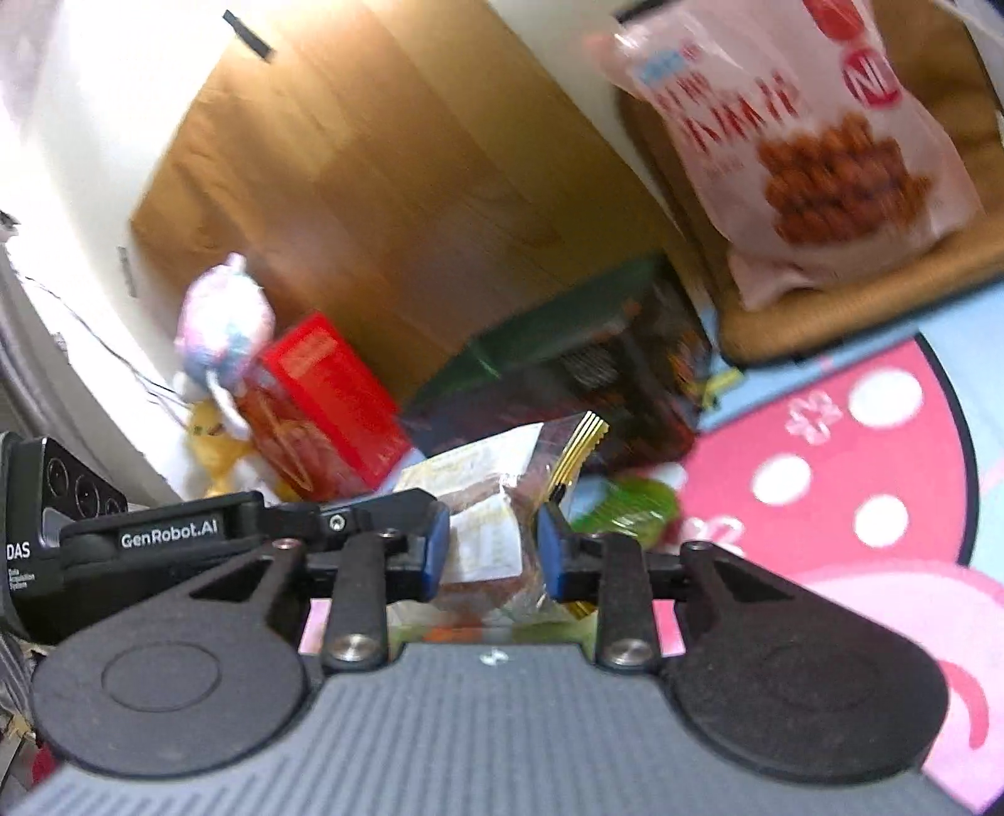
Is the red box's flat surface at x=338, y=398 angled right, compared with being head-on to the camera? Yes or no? yes
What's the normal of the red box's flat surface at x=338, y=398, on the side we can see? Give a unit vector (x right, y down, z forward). (0.71, -0.23, -0.67)
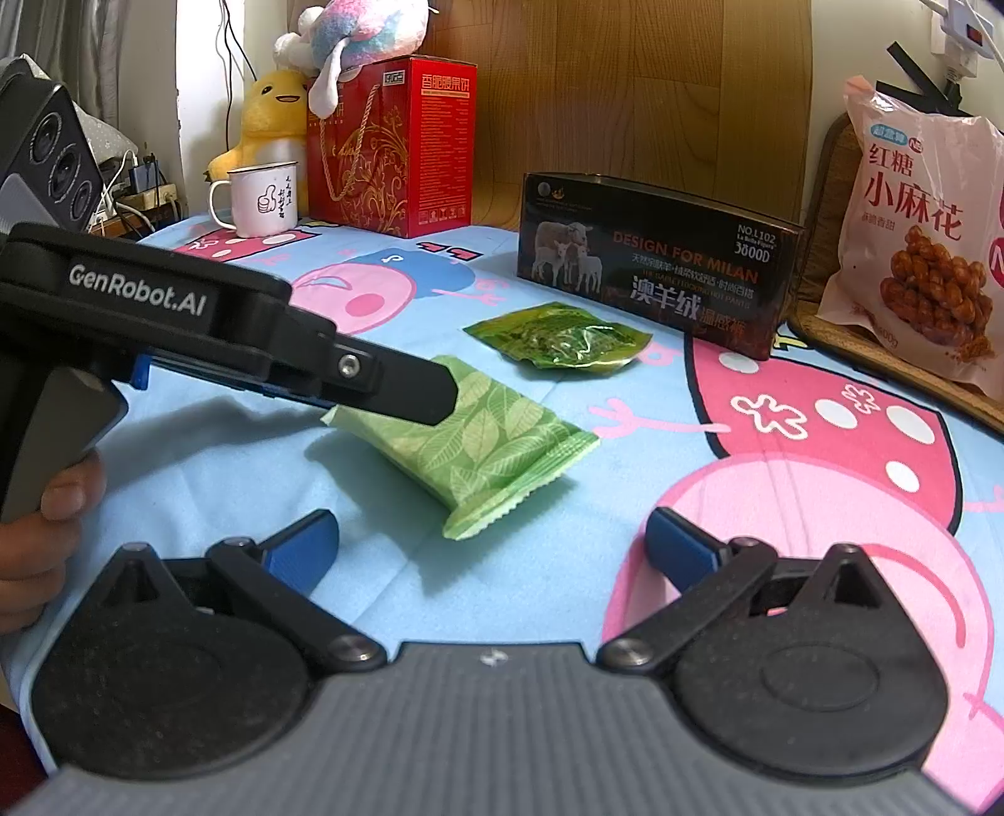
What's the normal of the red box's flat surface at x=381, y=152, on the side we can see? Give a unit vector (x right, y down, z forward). (-0.60, 0.41, -0.68)
